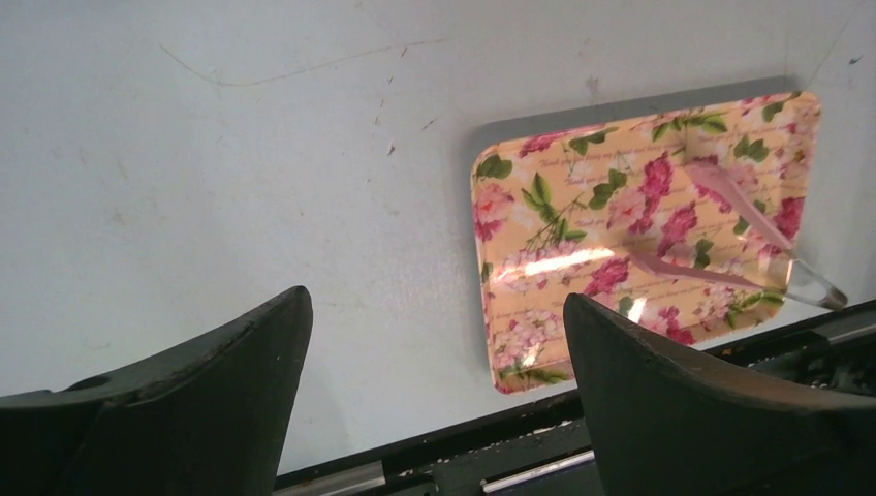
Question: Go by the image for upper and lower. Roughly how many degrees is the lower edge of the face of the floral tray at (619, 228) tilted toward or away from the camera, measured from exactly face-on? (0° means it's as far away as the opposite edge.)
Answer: away by 21°

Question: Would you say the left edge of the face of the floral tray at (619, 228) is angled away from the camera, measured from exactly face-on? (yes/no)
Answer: no

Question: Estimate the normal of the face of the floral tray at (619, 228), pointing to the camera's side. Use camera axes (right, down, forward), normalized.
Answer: [0.22, 0.33, -0.92]

